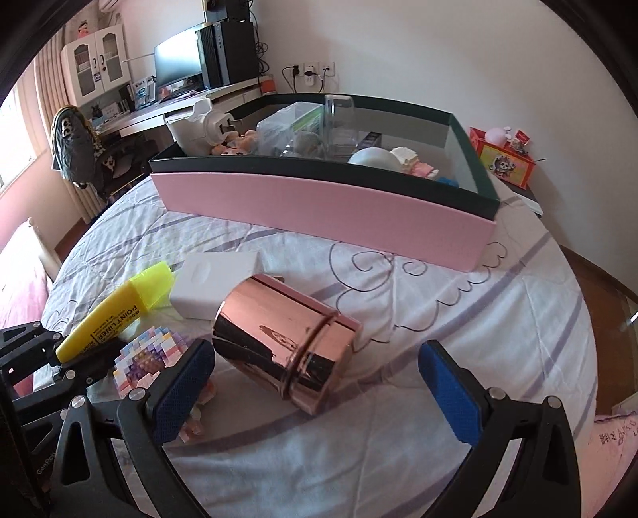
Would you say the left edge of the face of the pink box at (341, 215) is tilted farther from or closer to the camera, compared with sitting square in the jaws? farther
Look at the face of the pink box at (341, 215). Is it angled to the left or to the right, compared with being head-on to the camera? left
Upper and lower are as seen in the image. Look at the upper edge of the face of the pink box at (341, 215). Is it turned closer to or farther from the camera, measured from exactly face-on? closer
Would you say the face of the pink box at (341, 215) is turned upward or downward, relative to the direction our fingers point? down
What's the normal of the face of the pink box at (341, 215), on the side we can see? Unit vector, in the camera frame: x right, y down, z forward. x=-0.33, y=0.69, z=-0.64
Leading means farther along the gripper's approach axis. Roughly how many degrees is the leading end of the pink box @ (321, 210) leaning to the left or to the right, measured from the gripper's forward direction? left by 72°
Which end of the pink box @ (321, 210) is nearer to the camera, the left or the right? right
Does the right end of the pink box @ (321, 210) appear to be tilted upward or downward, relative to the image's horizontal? down
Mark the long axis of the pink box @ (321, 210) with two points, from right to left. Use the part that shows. (489, 251) and (149, 191)
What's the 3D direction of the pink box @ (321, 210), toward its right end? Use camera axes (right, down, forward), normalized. x=0.94, y=0.22, z=-0.24
